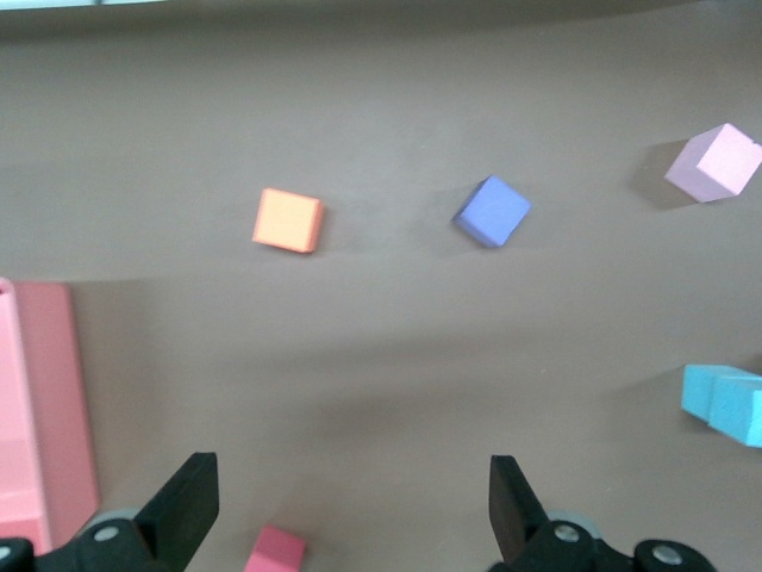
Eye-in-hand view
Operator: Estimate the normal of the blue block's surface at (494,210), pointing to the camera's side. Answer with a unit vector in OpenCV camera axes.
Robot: x=-0.01, y=0.06, z=-1.00
